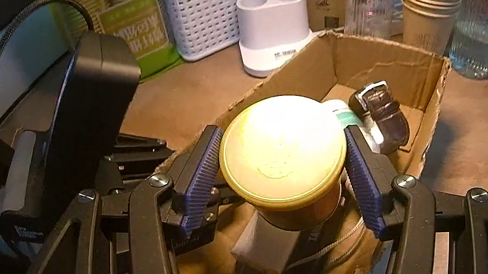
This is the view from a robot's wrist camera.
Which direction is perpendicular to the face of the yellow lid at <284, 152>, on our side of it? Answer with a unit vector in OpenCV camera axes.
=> x=-0.16, y=-0.50, z=-0.85
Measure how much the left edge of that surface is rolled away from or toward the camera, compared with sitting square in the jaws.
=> Away from the camera by 3°.
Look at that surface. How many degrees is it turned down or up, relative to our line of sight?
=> Up by 26°.
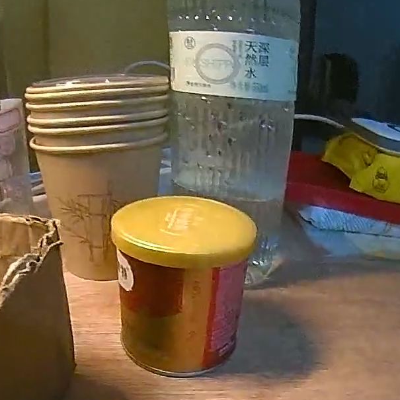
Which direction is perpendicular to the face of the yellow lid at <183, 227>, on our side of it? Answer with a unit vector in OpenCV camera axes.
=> x=0.08, y=-0.93, z=-0.36
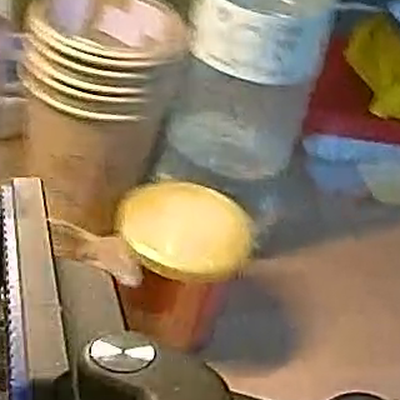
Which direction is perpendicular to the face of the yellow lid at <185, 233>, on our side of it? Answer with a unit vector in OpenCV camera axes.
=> x=0.24, y=-0.76, z=-0.61
